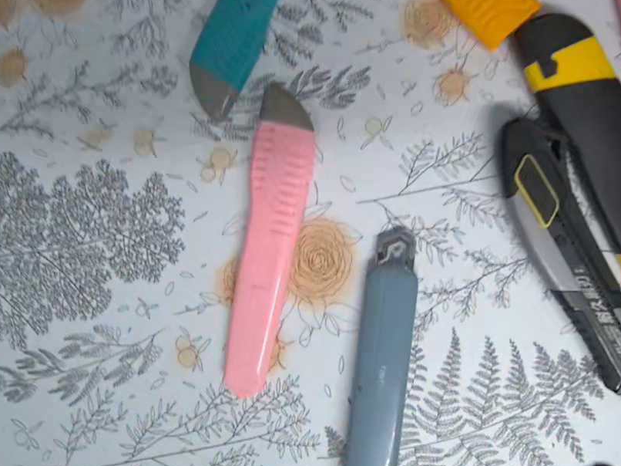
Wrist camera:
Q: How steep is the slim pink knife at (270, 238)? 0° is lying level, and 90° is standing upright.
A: 2°.
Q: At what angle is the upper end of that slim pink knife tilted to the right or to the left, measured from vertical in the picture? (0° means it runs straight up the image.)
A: To the right by 9°.
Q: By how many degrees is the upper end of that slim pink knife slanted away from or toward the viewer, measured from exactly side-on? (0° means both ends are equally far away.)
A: Toward the viewer by 6°.
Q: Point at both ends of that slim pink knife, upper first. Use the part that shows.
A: (294, 87) and (245, 398)
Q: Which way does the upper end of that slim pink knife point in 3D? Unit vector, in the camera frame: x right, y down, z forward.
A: x=0.17, y=-0.98, z=-0.07
